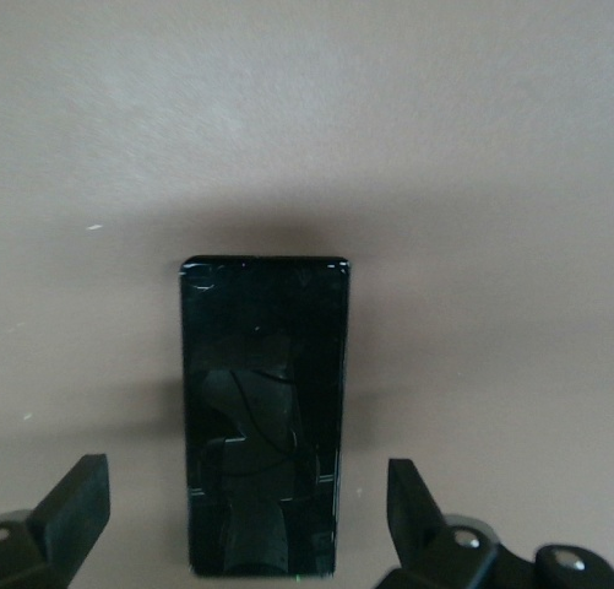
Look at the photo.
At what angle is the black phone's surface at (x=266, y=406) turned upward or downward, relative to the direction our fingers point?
downward by 6 degrees

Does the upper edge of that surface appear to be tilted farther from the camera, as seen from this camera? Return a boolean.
false

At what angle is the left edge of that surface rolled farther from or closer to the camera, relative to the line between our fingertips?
closer to the camera by 2 degrees

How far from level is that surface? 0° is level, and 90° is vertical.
1 degree

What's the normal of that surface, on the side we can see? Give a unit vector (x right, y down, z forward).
x=0.10, y=0.22, z=-0.97

